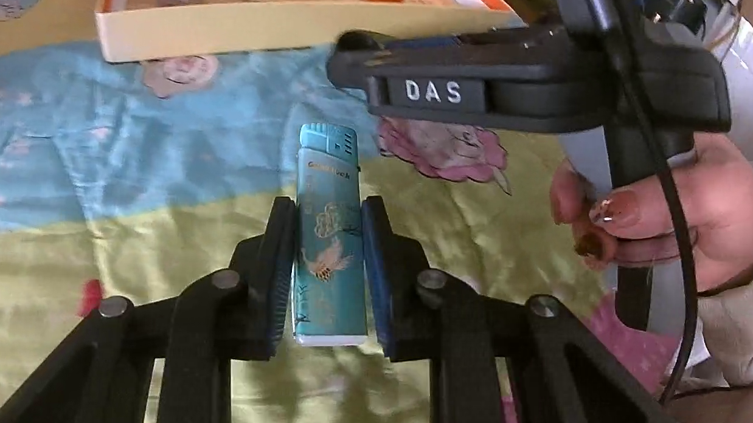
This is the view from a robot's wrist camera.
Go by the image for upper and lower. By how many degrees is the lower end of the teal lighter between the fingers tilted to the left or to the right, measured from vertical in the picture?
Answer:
to the right by 1°
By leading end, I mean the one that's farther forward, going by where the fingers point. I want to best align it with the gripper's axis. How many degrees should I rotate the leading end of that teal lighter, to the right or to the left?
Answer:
turn it to the right by 1°
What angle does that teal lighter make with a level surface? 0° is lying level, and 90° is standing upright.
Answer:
5°
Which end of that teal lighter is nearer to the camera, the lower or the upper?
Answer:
the lower end
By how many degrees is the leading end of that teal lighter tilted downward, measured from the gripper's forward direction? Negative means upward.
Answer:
-35
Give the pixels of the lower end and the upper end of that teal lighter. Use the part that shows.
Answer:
[331, 346] and [326, 123]
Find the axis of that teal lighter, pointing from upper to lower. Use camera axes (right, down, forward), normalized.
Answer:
(0.09, 0.91, -0.40)
